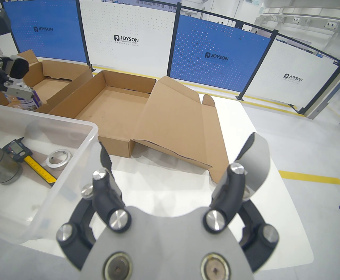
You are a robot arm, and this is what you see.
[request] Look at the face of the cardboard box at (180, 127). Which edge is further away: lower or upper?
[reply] The upper edge.
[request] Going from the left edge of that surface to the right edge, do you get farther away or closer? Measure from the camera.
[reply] Farther away.
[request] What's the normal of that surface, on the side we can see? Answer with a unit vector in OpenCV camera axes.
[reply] (0.45, -0.57, -0.69)
